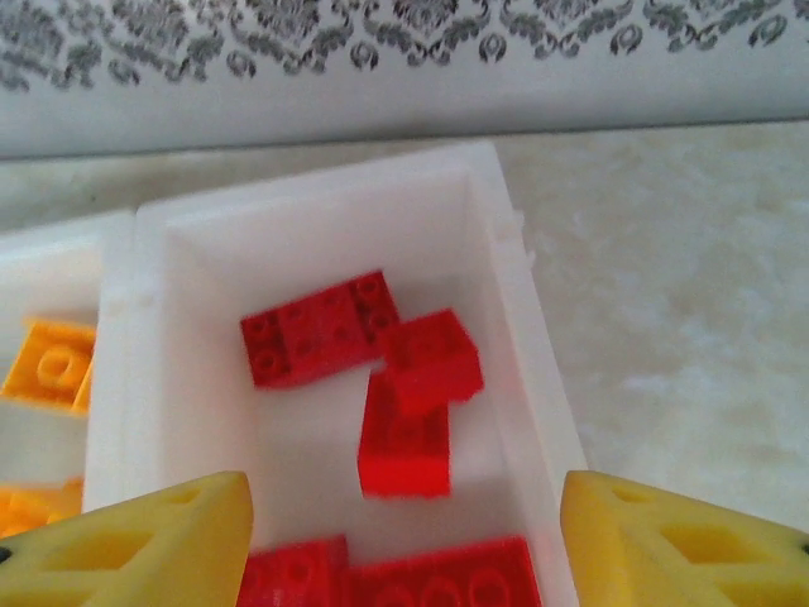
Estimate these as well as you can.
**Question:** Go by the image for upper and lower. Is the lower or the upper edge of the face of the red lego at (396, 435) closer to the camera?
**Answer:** The lower edge

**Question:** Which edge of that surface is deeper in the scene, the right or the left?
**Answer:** The left edge

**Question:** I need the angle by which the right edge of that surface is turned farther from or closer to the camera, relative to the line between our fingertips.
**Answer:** 6° closer to the camera

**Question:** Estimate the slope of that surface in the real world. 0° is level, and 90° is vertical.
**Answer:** 32°

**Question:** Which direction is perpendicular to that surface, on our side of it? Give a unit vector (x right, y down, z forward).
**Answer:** x=-0.11, y=-0.81, z=-0.57

